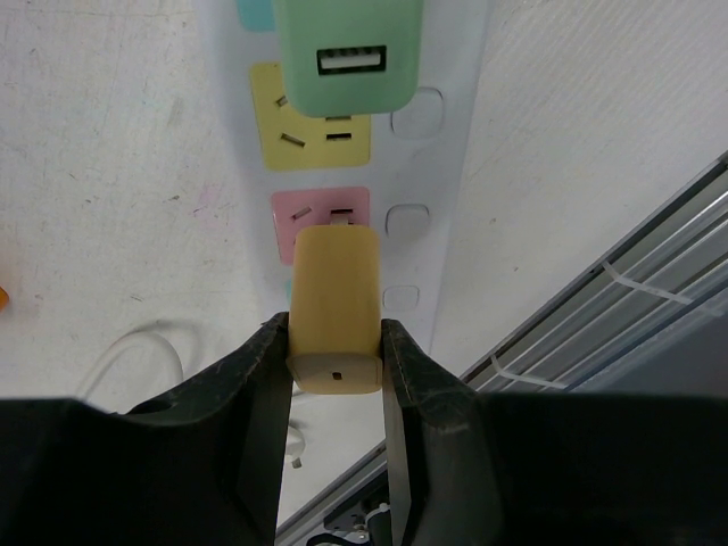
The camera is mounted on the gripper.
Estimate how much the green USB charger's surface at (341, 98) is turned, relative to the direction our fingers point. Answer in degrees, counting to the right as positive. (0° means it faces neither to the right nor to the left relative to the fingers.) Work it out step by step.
Normal (right, down, forward): (0.12, 0.74, -0.66)
Fingers: (0.00, -0.77, 0.64)
Result: 6
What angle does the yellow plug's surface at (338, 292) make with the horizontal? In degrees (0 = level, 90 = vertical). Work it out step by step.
Normal (right, down, forward): (0.07, -0.52, -0.85)
Up: (0.11, 0.70, -0.71)
Result: 75 degrees
